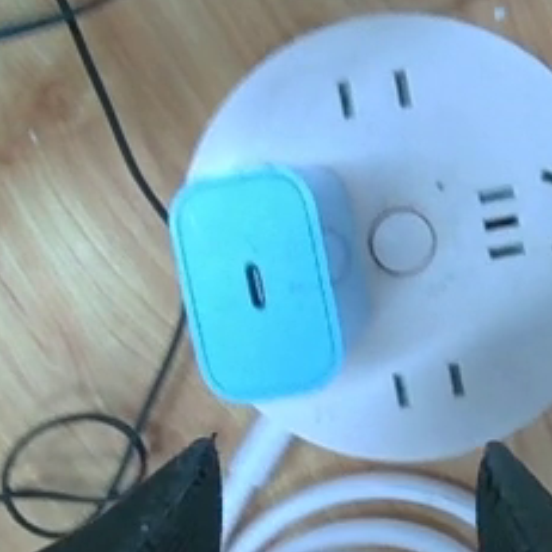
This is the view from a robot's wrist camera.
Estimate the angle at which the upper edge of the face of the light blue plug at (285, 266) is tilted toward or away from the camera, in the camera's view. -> toward by 4°
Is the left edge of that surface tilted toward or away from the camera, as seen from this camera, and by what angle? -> away by 6°
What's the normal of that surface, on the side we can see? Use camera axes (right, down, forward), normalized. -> x=-0.11, y=0.08, z=-0.99
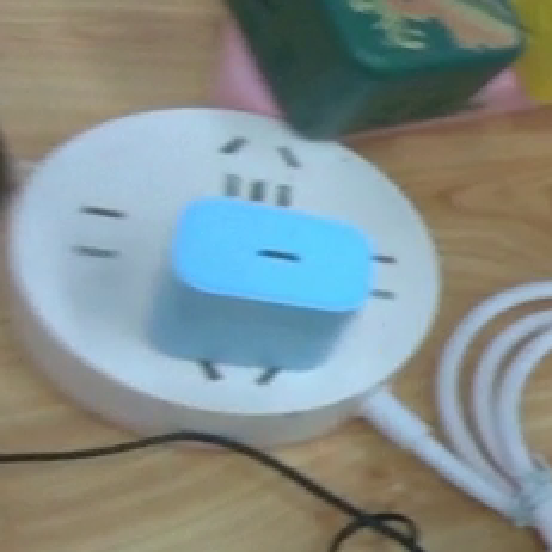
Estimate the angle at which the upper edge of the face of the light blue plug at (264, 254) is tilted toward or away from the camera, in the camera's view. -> away by 27°
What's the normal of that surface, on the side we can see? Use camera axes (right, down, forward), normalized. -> x=0.18, y=-0.43, z=-0.88
